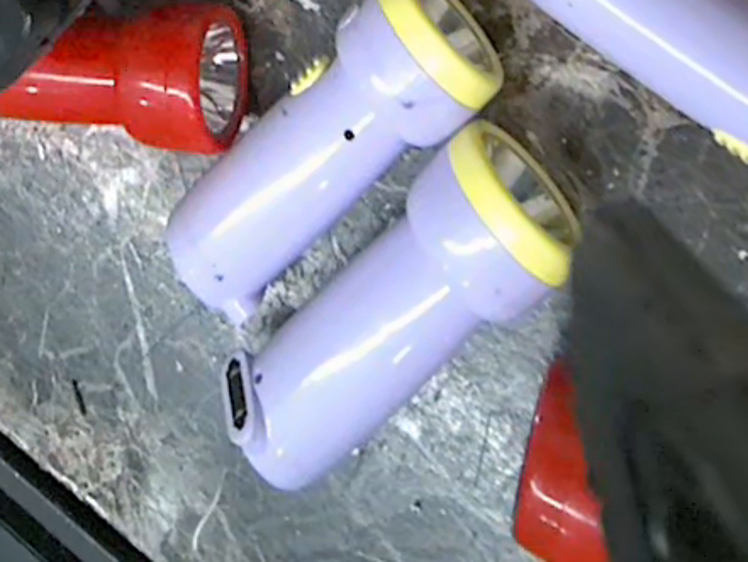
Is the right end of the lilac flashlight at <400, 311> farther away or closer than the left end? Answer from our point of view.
Closer
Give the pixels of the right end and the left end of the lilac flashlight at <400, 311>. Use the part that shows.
<544, 170> and <248, 459>
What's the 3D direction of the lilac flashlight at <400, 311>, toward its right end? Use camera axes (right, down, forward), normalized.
[0.69, -0.58, -0.44]
